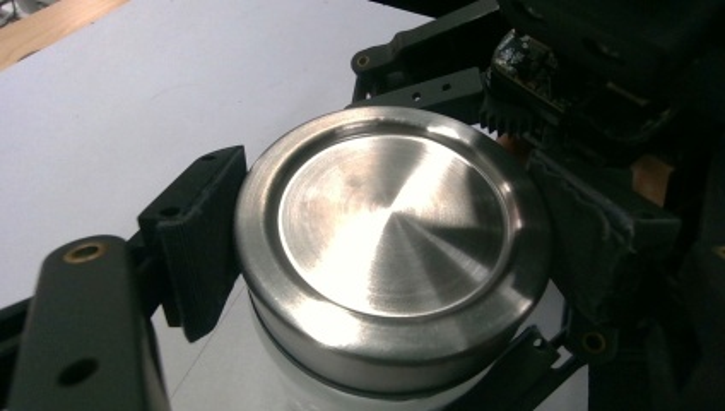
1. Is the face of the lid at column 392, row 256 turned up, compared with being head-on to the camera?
yes
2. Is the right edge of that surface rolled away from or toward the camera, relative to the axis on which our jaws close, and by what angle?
away by 1°
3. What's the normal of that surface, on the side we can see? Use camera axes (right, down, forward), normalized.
(0.01, -0.54, -0.84)
